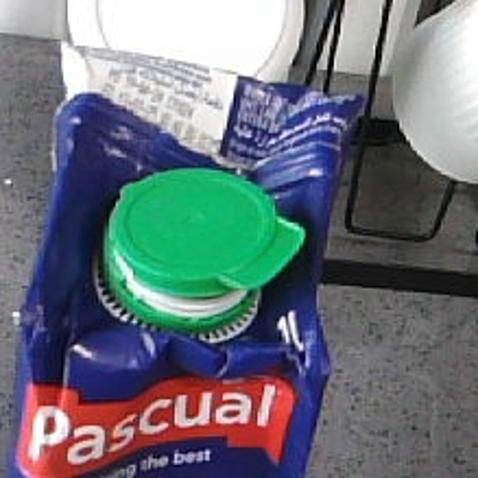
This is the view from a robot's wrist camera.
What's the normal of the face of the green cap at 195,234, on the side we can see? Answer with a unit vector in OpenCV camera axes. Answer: (0.04, -0.69, -0.72)
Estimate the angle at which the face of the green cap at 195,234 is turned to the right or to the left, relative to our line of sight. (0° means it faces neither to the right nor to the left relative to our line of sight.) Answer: 1° right
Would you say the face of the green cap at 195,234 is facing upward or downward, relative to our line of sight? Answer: up
